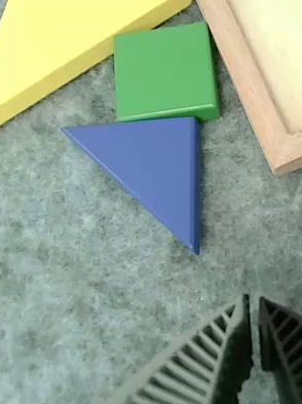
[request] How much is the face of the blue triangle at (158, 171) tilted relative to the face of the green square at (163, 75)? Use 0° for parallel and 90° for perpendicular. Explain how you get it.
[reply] Normal (right, down, forward): x=-0.36, y=-0.29, z=-0.88
Other normal: x=-0.36, y=-0.33, z=-0.87
Result: 2°.
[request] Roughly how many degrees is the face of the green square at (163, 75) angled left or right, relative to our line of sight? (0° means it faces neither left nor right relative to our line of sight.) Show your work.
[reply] Normal (right, down, forward): x=-0.36, y=-0.33, z=-0.87
Result: 22° left.
